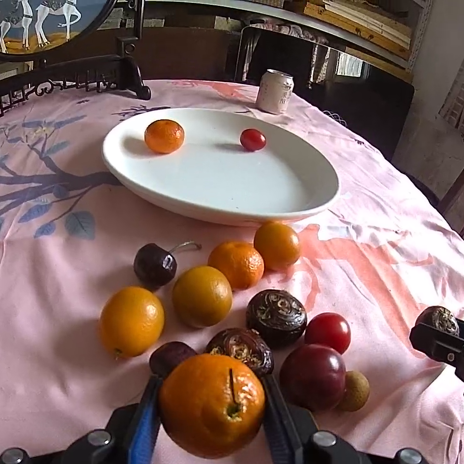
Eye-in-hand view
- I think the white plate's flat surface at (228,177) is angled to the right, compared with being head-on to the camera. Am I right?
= Yes.
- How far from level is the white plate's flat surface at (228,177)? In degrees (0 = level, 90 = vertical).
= 1°.
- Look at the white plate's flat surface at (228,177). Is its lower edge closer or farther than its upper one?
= Closer.
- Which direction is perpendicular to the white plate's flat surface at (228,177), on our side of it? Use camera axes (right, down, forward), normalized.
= [0.20, -0.74, -0.64]
